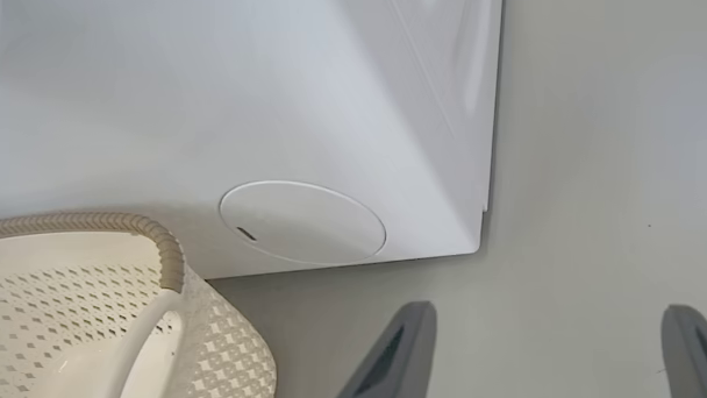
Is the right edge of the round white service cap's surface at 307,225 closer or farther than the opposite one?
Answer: closer
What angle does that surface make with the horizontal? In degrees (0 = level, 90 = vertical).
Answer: 90°
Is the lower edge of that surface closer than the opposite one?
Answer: no
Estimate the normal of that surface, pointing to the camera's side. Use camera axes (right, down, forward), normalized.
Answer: (-0.17, 0.83, -0.54)
